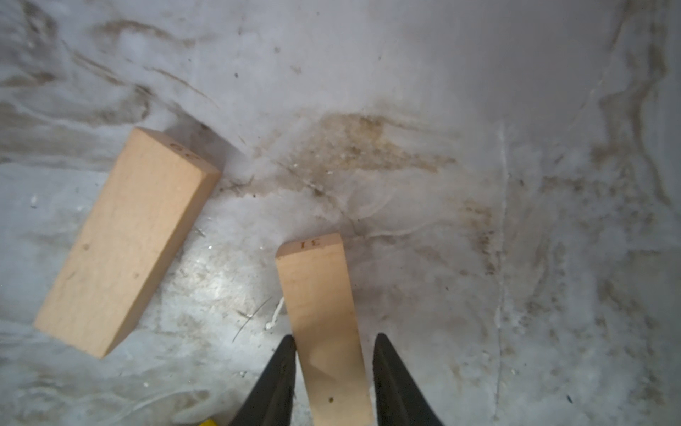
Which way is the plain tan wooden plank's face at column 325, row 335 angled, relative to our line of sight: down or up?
down
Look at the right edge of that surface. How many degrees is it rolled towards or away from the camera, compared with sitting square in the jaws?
away by 3°
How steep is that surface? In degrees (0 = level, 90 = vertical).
1°
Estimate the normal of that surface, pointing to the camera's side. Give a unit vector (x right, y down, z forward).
x=0.09, y=0.18, z=-0.98
